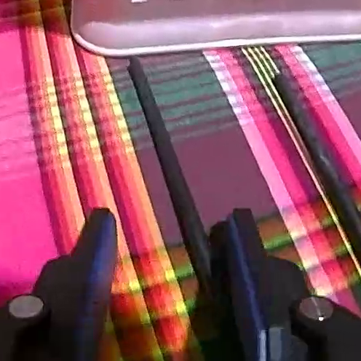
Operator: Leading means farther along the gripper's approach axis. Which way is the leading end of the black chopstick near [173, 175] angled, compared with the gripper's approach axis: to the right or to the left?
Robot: left
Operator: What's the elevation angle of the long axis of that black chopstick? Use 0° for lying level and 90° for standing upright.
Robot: 0°
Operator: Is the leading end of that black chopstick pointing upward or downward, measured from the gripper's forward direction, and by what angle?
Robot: 39° up
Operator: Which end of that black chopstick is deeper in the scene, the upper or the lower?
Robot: upper
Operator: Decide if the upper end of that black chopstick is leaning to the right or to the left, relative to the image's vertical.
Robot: left
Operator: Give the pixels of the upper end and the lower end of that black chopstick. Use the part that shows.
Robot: [133, 57] and [213, 292]
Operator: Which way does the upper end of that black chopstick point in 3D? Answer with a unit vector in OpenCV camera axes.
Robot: x=-0.30, y=-0.86, z=0.42
